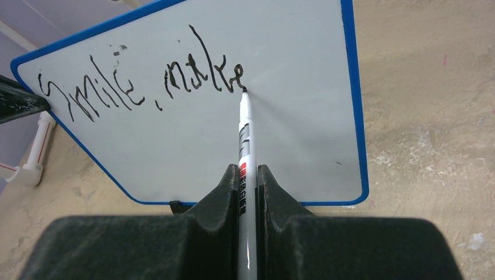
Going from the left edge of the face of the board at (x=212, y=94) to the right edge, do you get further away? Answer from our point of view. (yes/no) No.
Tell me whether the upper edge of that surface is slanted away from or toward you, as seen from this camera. Toward me.
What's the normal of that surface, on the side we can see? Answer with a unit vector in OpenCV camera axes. (-0.24, 0.65, -0.72)
